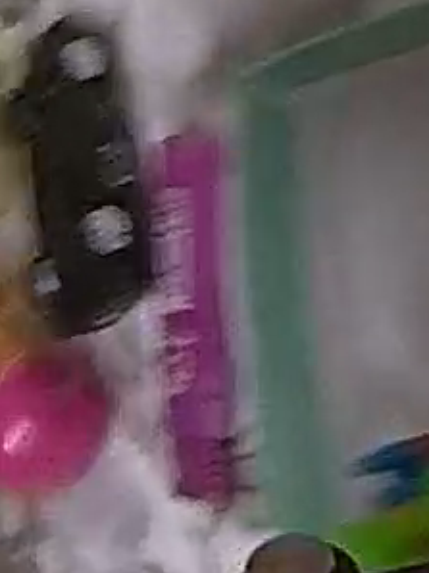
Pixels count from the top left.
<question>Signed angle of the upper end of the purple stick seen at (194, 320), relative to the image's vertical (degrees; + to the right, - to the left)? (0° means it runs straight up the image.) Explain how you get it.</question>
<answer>Ends: upper (190, 131); lower (211, 508)
Result: -3</answer>
